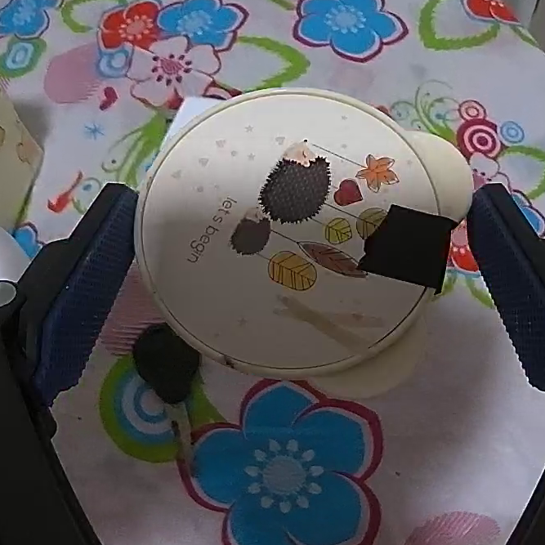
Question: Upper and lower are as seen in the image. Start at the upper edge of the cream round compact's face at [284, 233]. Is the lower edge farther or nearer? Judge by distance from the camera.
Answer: Nearer.

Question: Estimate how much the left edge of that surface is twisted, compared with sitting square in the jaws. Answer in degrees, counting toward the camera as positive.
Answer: -1

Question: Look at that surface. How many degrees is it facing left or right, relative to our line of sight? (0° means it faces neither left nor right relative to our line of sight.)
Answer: Left by 3 degrees.

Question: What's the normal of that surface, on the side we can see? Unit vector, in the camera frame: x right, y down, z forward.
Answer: [-0.08, -0.24, -0.97]

